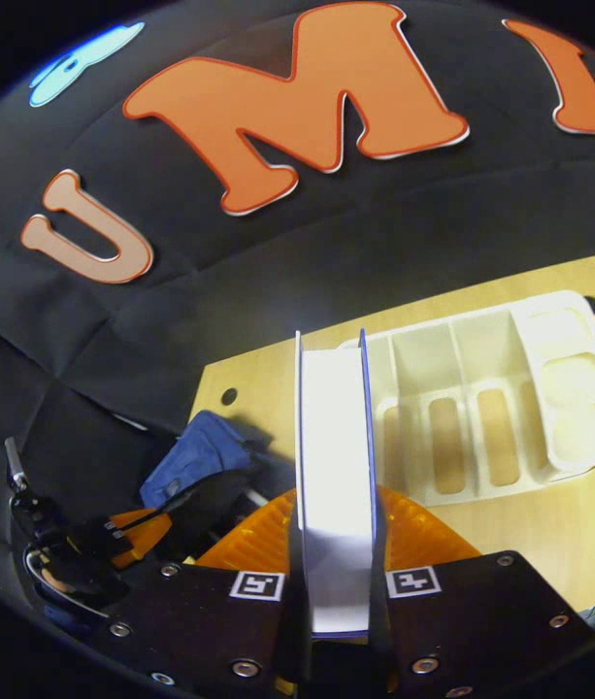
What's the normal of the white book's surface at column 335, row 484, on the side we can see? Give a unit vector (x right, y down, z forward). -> (-0.12, -0.48, -0.87)
